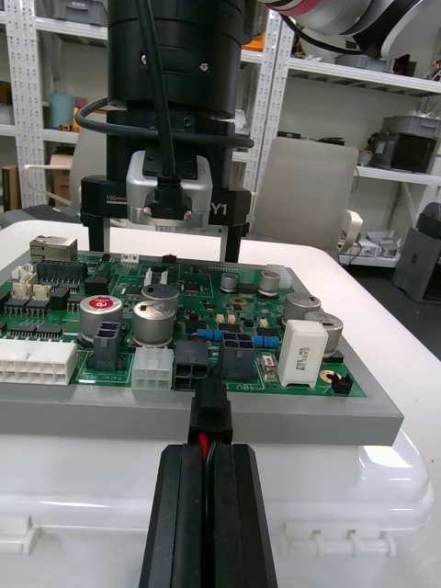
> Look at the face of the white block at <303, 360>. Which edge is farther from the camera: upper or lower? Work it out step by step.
Normal (right, down, forward): x=0.07, y=0.29, z=-0.95
Result: lower
